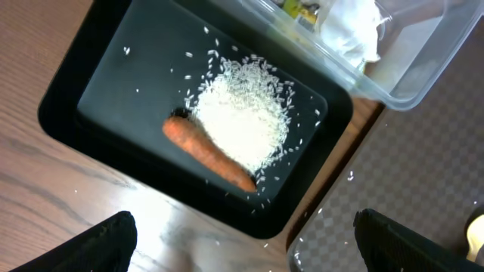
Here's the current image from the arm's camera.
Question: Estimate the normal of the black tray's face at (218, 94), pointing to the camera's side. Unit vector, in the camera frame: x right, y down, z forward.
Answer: x=0.10, y=0.14, z=-0.99

